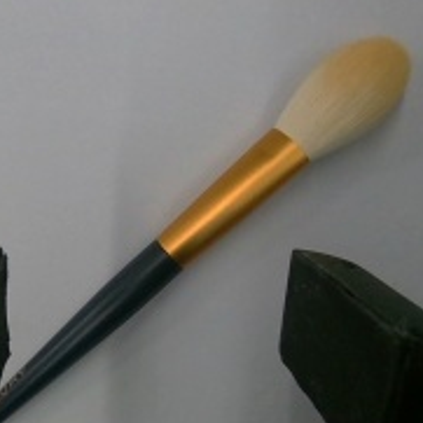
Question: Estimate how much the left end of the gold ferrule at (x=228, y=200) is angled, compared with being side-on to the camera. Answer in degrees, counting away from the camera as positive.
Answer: -3

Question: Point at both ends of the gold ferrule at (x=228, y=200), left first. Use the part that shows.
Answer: (x=168, y=254) and (x=294, y=142)

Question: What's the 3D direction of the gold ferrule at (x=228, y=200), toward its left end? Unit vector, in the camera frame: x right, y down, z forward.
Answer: (-0.74, 0.67, -0.02)

